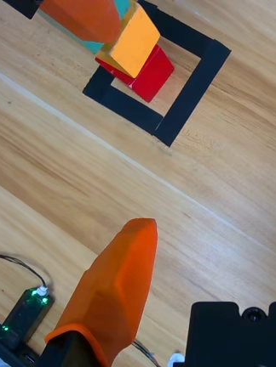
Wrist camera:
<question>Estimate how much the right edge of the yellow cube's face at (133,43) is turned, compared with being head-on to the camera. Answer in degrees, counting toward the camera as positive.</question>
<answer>-47</answer>
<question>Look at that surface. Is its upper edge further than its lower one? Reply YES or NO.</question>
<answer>NO</answer>
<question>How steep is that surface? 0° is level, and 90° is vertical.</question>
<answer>84°</answer>
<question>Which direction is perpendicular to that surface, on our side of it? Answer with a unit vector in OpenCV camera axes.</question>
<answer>[0.71, 0.52, -0.48]</answer>
